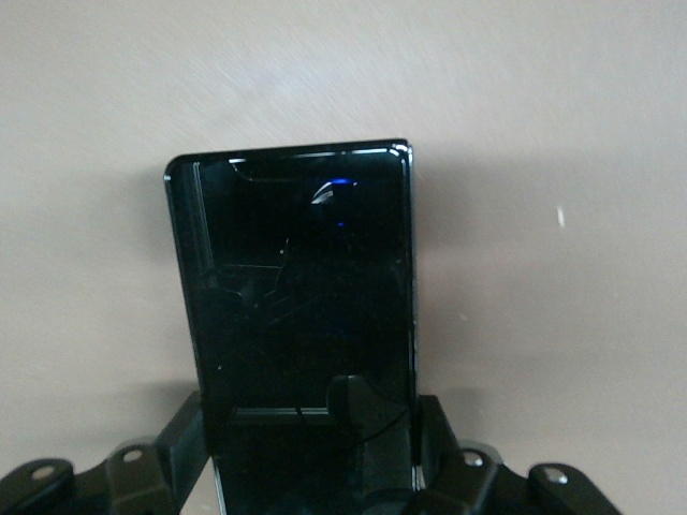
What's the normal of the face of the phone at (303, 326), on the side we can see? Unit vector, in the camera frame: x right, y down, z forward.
x=-0.04, y=0.26, z=-0.97
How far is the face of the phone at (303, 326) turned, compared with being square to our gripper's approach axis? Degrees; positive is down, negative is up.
8
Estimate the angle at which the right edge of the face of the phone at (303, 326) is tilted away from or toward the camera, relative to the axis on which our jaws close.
toward by 3 degrees
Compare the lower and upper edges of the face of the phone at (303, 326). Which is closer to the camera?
upper
